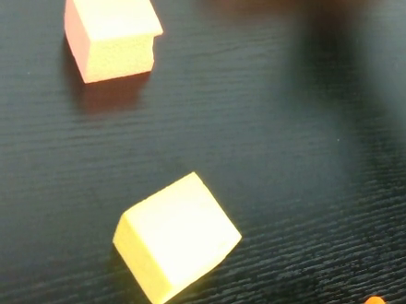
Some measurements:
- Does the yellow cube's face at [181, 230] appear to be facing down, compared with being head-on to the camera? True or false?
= False.
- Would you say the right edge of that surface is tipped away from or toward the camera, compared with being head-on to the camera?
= Away from the camera.
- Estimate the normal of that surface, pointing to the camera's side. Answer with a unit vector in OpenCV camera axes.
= [0.24, -0.45, -0.86]
